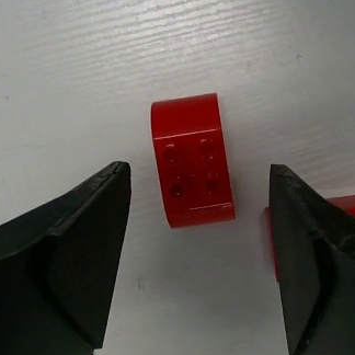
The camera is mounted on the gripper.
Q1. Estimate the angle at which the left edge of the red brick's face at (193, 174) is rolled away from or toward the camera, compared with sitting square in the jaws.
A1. toward the camera by 3°

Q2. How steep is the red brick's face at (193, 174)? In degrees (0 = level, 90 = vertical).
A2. 4°

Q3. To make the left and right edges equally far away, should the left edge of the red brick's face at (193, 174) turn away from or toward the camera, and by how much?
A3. 0°

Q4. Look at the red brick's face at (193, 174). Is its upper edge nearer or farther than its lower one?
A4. nearer

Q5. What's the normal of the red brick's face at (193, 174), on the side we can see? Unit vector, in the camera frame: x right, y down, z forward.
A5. x=-0.03, y=0.26, z=-0.97

